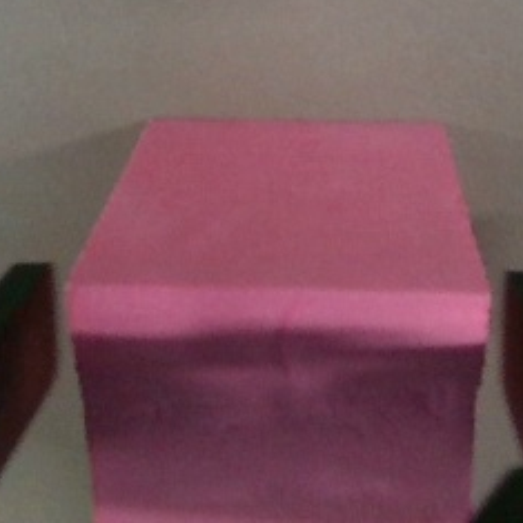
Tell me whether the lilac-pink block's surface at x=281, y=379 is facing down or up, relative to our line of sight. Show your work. Normal (right, down, forward): (-0.09, 0.56, -0.82)
Result: down
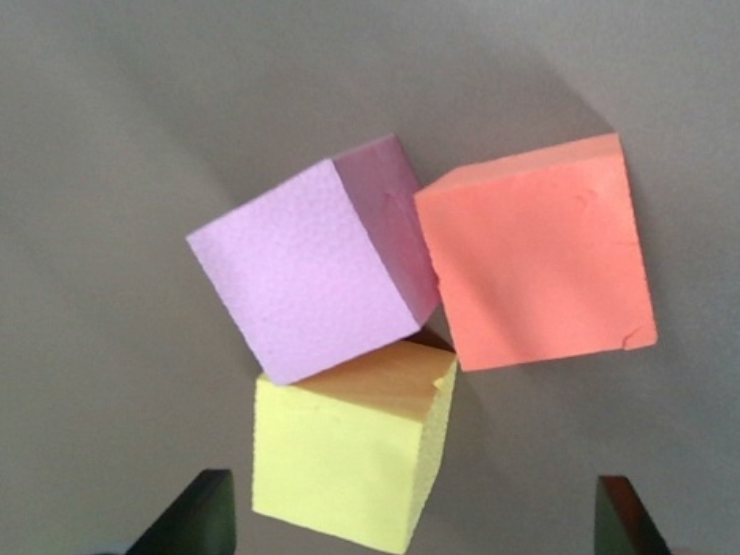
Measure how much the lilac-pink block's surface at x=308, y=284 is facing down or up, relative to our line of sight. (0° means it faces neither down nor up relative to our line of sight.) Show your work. Normal (right, down, forward): (-0.33, 0.31, -0.89)
Result: 21 deg down
